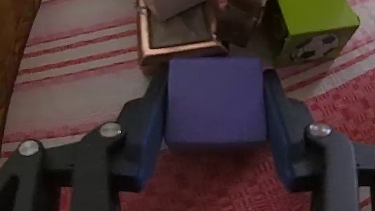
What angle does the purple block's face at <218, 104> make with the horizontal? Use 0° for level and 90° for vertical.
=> 2°.
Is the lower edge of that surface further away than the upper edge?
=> Nope.
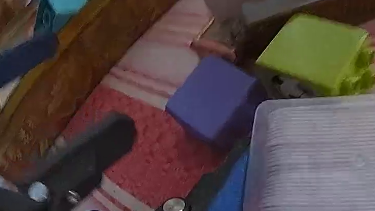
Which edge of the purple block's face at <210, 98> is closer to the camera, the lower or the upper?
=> Lower.
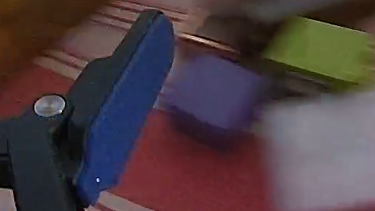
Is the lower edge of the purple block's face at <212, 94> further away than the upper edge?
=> Nope.
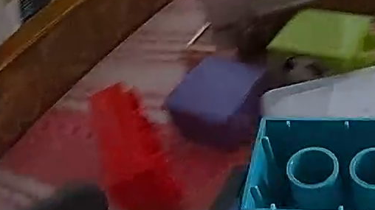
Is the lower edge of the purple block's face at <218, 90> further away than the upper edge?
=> Nope.
